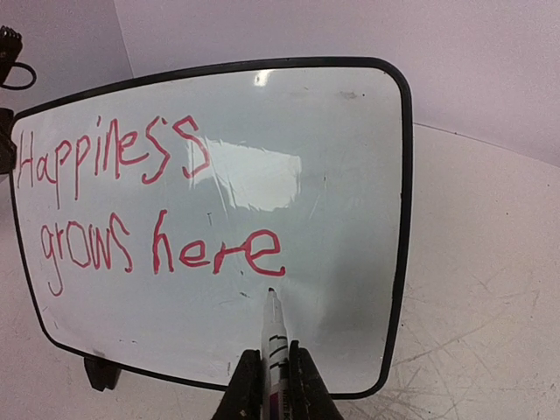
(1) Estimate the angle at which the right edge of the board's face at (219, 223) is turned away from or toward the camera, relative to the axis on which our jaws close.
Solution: Toward by 8 degrees
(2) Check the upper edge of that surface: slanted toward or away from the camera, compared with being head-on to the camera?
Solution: Toward
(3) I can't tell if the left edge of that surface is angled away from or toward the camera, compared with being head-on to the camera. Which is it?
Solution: Away
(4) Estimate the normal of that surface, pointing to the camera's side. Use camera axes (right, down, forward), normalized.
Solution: [-0.13, 0.18, -0.97]
